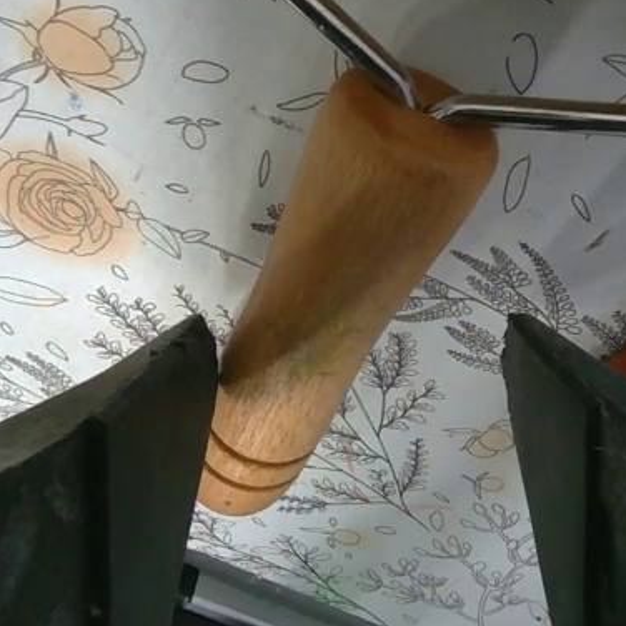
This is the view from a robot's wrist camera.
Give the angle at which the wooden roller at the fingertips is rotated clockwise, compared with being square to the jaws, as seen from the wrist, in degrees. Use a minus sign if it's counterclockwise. 22
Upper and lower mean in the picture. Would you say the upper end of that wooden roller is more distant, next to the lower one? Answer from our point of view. No
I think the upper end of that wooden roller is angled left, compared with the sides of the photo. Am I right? No
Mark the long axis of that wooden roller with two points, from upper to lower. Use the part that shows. (x=420, y=93) and (x=219, y=512)
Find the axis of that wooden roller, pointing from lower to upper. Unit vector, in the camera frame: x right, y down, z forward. x=0.31, y=-0.66, z=-0.69
